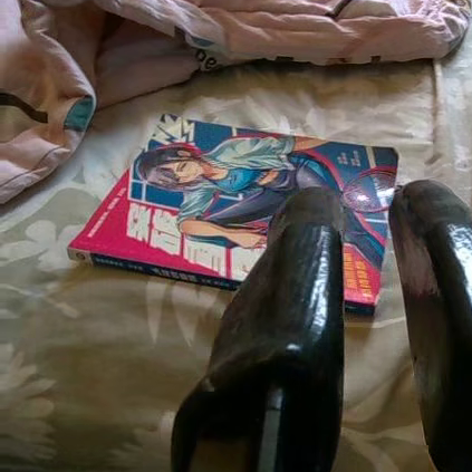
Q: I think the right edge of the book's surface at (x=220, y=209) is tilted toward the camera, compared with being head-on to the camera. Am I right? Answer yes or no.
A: yes
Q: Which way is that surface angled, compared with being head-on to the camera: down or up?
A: up
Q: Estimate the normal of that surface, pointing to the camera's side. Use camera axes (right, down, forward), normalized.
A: (-0.12, -0.62, -0.77)
